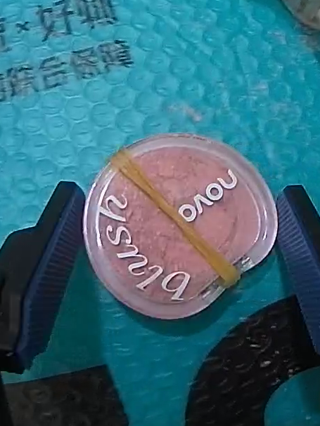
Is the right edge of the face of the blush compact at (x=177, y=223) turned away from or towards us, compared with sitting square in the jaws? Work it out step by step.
Normal (right, down, forward): (0.15, -0.18, -0.97)
Line between the fingertips: (1.00, 0.01, -0.02)
Result: away
